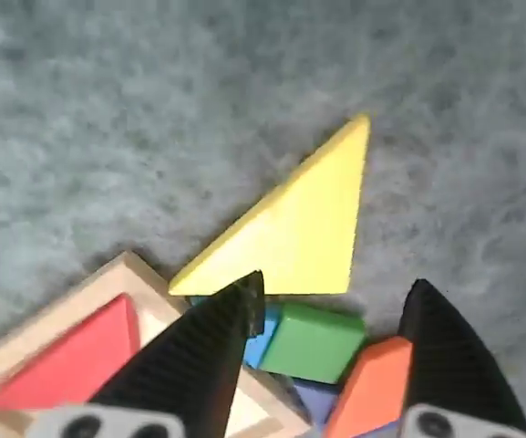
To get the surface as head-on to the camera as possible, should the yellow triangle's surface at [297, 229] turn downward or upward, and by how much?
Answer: Turn it 34° up.
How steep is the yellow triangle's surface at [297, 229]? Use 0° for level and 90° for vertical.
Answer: 1°.
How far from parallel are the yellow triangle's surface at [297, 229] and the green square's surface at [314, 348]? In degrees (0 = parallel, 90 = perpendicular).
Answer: 2°.
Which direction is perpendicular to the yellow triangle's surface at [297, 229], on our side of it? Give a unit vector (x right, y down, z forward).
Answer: (-0.04, 0.53, -0.84)
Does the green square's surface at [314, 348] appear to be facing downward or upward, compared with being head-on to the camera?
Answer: Down.
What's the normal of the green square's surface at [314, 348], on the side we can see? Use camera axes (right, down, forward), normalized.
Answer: (-0.02, 0.56, -0.83)
